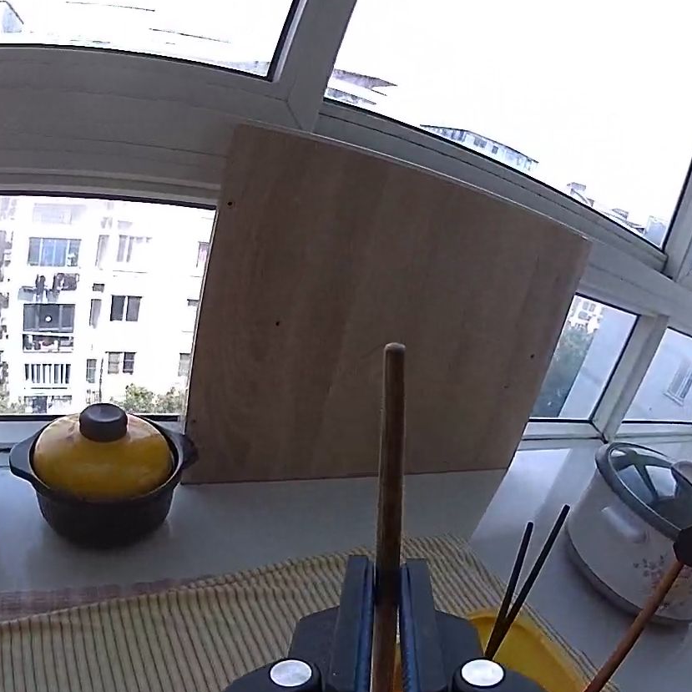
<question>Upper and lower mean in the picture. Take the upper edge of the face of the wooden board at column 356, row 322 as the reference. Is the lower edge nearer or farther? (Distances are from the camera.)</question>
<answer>Farther.</answer>
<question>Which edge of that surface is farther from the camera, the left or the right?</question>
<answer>Right.</answer>
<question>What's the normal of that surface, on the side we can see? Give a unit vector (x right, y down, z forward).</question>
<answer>(0.43, 0.34, -0.84)</answer>
